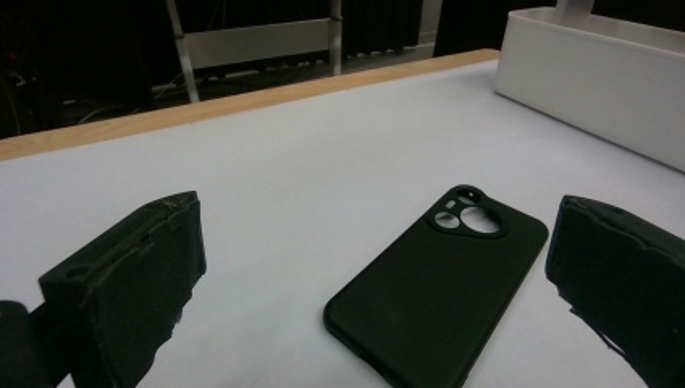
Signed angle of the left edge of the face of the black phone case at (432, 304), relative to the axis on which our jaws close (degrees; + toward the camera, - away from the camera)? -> 2
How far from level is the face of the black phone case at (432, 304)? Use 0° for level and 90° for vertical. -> 0°
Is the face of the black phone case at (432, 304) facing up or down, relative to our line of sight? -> Up
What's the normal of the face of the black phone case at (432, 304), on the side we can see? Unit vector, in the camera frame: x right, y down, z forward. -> (0.03, -0.78, -0.63)
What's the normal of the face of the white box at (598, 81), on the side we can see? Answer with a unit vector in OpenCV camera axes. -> (-0.84, 0.36, -0.41)
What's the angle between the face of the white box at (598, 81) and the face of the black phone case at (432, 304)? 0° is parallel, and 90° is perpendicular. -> 87°
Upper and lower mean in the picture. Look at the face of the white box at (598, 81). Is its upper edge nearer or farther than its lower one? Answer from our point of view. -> Nearer
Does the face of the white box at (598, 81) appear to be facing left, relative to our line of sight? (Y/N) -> Y
